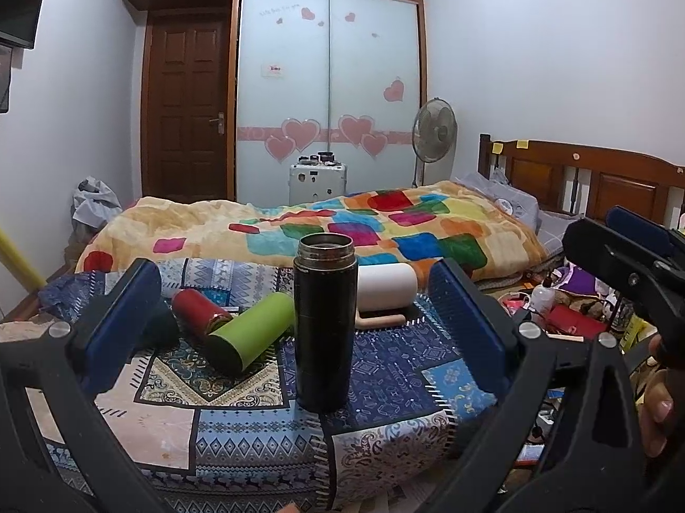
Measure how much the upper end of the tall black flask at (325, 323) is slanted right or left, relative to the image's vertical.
0°
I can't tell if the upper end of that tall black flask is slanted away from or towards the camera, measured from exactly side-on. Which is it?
towards the camera
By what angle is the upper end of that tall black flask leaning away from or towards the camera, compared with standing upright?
away from the camera by 1°
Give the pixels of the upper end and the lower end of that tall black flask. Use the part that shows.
(324, 232) and (325, 412)
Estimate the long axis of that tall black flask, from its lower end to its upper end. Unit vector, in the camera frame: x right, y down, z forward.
(-0.01, -0.95, -0.32)
